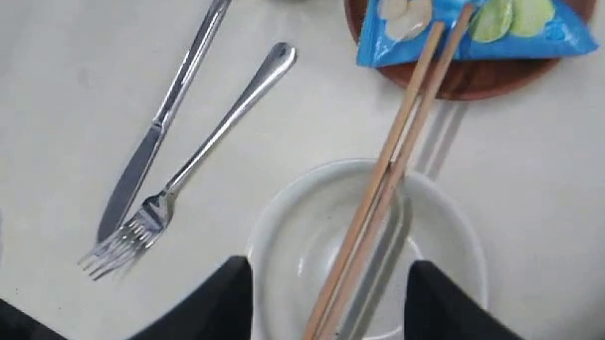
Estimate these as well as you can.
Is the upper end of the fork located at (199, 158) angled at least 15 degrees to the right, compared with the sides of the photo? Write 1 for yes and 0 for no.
1
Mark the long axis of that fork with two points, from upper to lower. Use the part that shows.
(291, 44) and (98, 282)
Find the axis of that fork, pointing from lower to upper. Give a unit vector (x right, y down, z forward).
[0.63, -0.78, -0.02]
